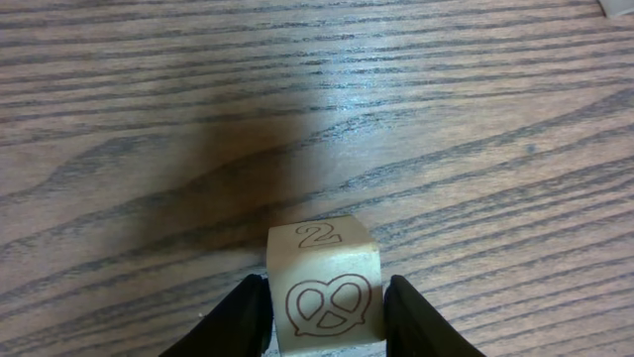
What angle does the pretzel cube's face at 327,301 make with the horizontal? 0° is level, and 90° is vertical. 5 degrees.
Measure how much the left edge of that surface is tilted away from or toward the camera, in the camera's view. Toward the camera by 8 degrees.
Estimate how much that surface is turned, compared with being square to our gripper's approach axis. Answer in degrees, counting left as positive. -6
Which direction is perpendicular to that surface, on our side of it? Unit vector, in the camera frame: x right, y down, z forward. [0.09, 0.06, -0.99]
